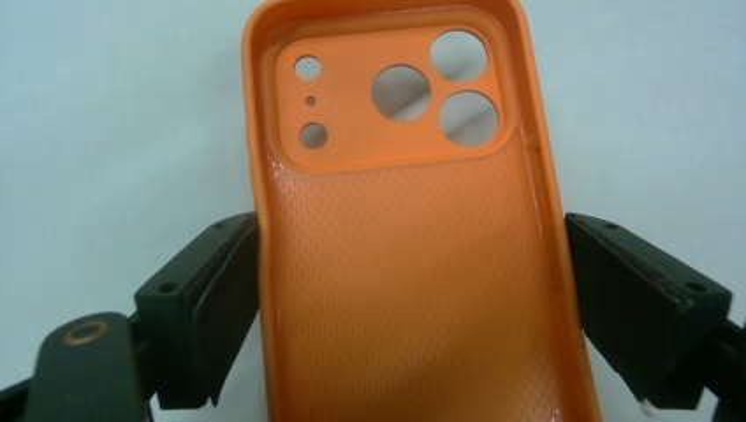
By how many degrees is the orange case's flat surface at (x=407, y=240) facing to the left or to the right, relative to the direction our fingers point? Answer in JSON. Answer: {"direction": "none", "degrees": 0}
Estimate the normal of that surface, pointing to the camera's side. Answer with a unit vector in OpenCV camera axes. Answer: [0.01, -0.16, -0.99]
